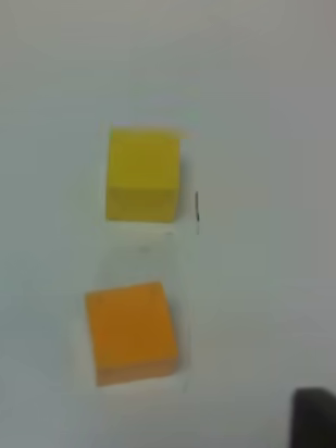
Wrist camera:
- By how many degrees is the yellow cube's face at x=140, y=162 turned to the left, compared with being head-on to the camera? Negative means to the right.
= -5
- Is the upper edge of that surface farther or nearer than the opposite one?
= Farther.
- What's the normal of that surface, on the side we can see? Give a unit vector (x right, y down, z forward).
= (0.11, -0.49, -0.86)
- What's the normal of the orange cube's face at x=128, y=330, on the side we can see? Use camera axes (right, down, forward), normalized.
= (0.13, -0.46, -0.88)
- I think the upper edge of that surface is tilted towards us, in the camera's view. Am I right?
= No.
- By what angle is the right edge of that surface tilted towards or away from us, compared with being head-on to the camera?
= Away by 5°.
